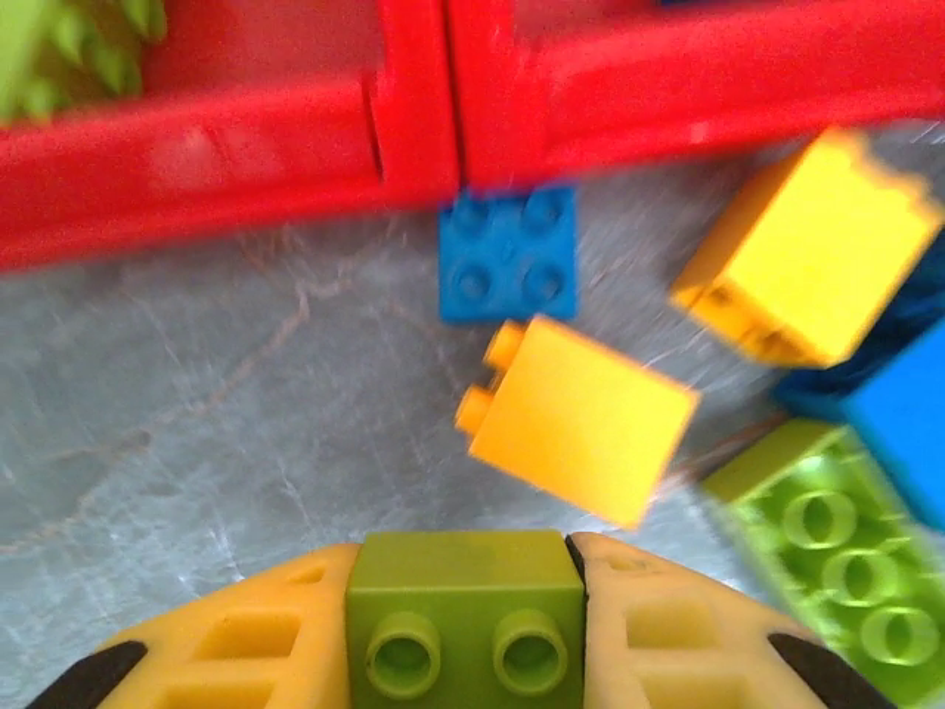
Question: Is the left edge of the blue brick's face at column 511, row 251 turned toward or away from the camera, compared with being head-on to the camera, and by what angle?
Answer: Toward by 5 degrees.

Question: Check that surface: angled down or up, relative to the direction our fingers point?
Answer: Up.

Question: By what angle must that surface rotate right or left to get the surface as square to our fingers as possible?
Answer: Turn it left by 2 degrees.

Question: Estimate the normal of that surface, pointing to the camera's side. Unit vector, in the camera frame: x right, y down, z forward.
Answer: [0.03, -0.01, -1.00]

